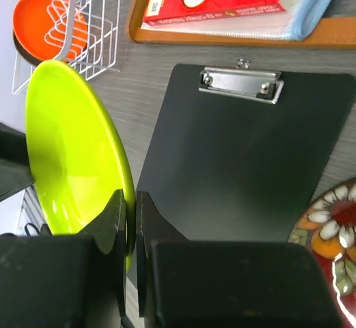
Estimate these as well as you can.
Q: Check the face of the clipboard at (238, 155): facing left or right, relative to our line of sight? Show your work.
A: Normal (right, down, forward): x=-0.69, y=-0.09, z=-0.72
Result: left
